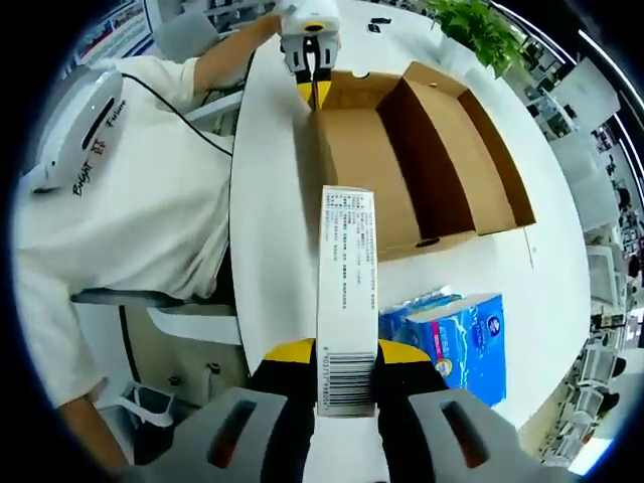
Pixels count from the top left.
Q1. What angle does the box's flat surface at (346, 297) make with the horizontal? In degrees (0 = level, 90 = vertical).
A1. 6°

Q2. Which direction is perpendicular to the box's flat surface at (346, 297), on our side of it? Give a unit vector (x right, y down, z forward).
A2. (-0.01, -0.32, -0.95)

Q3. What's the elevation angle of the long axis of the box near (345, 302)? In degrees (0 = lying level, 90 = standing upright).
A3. 4°

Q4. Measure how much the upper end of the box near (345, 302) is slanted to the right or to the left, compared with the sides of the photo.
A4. 1° to the right

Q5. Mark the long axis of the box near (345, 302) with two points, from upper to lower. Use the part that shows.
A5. (346, 186) and (344, 416)

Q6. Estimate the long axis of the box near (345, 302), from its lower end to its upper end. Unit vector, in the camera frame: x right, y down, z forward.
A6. (0.04, -0.95, 0.31)

